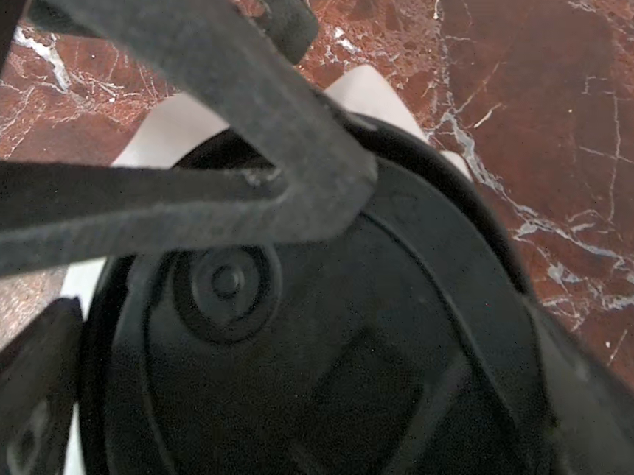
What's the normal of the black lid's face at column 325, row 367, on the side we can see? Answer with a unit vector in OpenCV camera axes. [-0.03, 0.10, -0.99]
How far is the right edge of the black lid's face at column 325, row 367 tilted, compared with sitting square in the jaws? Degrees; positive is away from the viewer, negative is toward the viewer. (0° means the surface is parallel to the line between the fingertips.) -4
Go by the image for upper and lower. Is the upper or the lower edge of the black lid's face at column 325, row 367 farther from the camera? Lower.
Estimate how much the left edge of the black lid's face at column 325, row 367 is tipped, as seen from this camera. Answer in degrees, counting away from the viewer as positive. 1
